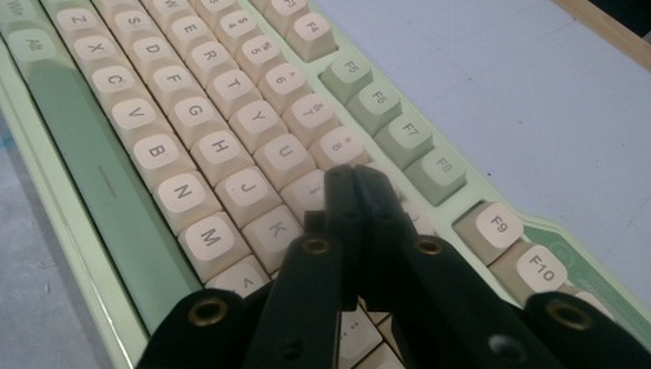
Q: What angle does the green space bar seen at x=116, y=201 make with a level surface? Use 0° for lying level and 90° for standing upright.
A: 0 degrees
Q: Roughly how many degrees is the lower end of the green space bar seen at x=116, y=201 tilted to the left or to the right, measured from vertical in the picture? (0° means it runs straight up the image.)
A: right by 27 degrees
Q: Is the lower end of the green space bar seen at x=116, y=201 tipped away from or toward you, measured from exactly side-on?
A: toward
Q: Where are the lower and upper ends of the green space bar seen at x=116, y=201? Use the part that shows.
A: x=176, y=316 and x=47, y=66
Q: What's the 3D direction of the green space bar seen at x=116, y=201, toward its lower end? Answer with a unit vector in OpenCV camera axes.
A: x=0.59, y=0.75, z=-0.30
